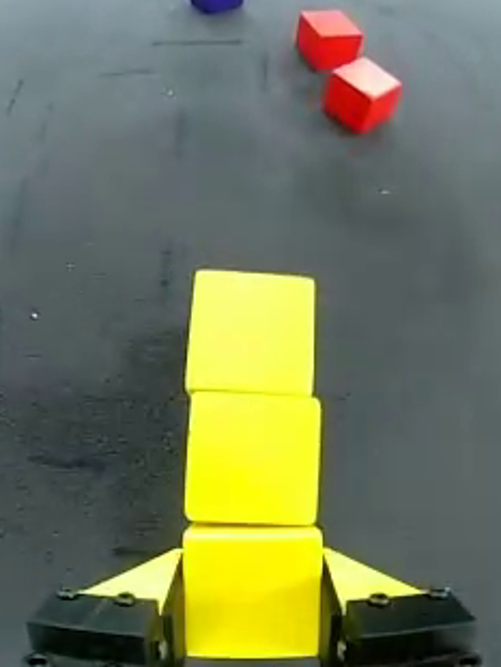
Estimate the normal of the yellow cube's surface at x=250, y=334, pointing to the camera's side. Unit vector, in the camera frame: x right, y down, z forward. [0.02, -0.31, -0.95]
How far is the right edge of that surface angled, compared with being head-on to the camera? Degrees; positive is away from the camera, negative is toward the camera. 1
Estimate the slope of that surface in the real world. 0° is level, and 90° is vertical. 3°.
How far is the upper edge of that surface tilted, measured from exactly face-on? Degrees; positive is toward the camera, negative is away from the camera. -18
